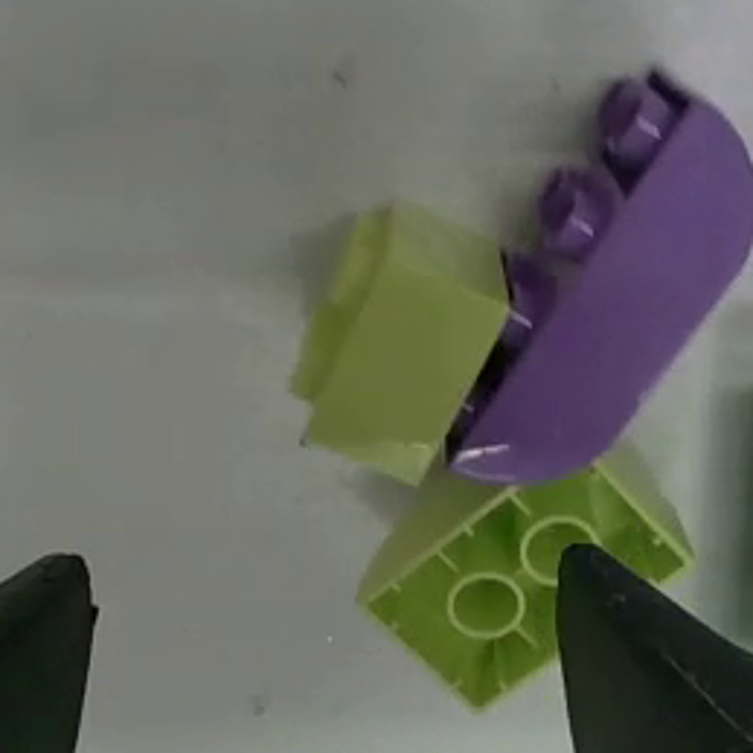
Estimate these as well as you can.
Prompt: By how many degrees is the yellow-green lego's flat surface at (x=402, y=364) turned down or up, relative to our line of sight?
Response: Down by 22 degrees

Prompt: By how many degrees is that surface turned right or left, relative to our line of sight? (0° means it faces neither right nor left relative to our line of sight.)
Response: 0 degrees

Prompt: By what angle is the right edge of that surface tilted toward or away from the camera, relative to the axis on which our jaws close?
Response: Toward the camera by 2 degrees

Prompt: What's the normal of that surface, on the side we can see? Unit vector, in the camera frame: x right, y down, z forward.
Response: [-0.03, 0.39, -0.92]

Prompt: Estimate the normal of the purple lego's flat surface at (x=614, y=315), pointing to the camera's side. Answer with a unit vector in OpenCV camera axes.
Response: [-0.04, 0.38, -0.92]

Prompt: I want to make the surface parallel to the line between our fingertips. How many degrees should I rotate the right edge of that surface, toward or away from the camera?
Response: Turn it away from the camera by 3 degrees

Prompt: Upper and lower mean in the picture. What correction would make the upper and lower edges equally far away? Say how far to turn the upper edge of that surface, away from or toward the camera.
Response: Turn it away from the camera by 20 degrees

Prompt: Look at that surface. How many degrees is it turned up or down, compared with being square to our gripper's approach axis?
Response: Up by 25 degrees

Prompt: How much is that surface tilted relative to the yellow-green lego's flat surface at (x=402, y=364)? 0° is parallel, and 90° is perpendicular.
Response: 1 degree

